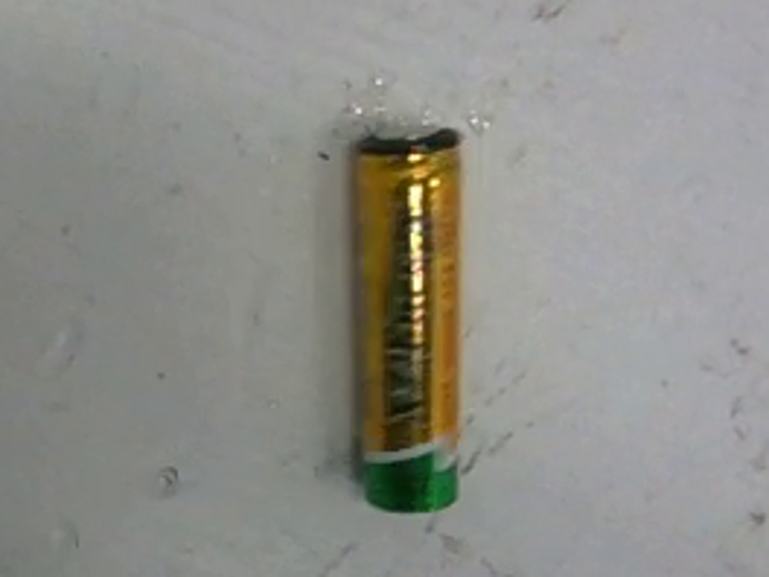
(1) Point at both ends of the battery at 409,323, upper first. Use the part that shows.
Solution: 400,132 and 418,511
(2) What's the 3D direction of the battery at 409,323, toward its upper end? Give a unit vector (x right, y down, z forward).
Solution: [-0.07, -0.97, -0.23]
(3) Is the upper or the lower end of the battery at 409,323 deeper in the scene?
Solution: Lower.
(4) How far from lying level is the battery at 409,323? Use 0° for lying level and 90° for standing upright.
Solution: 2°.
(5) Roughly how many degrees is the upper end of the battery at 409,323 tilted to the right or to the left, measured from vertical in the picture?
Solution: Left by 3°.
